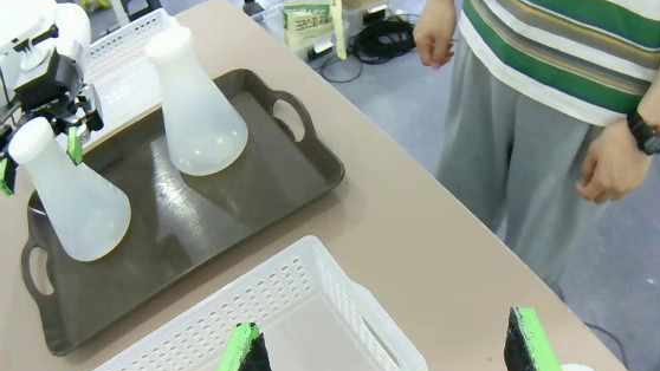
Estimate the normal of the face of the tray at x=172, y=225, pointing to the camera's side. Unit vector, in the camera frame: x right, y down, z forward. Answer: (-0.12, -0.63, -0.77)
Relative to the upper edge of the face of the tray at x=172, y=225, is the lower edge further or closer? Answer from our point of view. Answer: closer
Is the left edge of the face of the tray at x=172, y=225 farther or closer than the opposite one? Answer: farther
